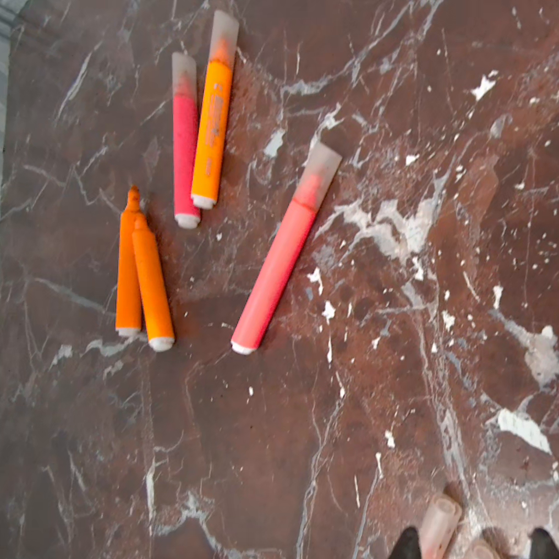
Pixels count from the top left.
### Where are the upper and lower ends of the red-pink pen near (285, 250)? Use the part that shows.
(329, 148) and (241, 353)

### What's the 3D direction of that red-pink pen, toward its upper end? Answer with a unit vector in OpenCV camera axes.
[0.39, -0.88, -0.27]

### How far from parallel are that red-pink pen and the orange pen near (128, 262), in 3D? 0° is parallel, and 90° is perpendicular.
38°

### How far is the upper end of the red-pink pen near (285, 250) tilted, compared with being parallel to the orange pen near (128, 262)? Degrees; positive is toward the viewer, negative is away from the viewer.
30

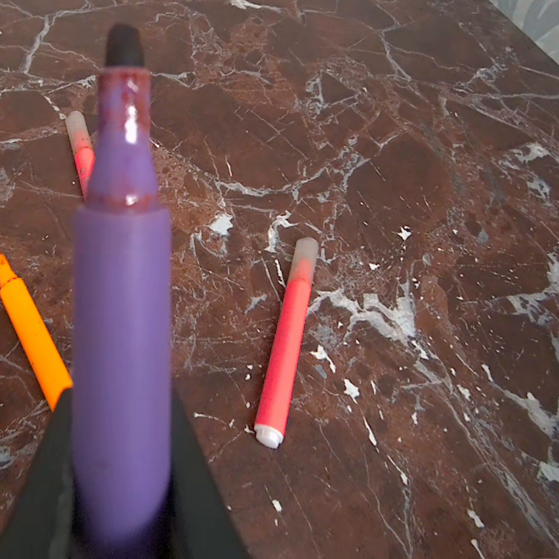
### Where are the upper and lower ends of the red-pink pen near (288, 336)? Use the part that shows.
(310, 237) and (265, 446)

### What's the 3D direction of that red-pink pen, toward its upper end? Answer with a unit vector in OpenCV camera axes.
[0.23, -0.79, 0.57]

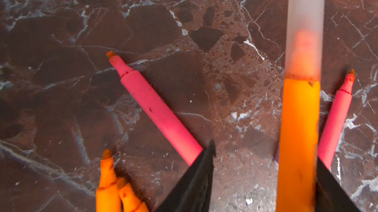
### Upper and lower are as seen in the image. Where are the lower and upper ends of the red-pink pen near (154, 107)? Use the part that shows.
(196, 158) and (109, 51)

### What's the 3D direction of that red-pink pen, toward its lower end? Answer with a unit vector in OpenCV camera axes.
[0.65, 0.76, -0.05]

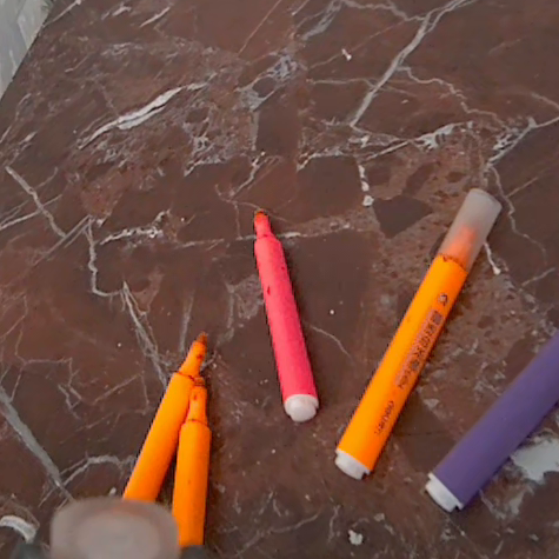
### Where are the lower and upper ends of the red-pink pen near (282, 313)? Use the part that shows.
(305, 421) and (259, 210)

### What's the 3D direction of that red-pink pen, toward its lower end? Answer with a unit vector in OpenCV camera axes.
[0.17, 0.75, -0.64]

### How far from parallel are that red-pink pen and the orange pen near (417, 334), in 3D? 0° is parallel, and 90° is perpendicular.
46°

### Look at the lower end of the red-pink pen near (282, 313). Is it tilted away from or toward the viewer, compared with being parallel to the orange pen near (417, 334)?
toward

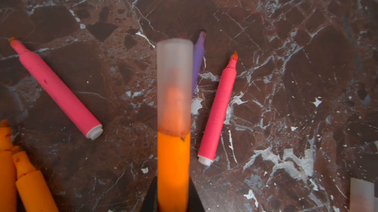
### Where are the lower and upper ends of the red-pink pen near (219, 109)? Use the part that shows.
(203, 164) and (235, 51)

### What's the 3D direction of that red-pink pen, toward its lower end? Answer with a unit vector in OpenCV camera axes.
[-0.33, 0.91, -0.27]

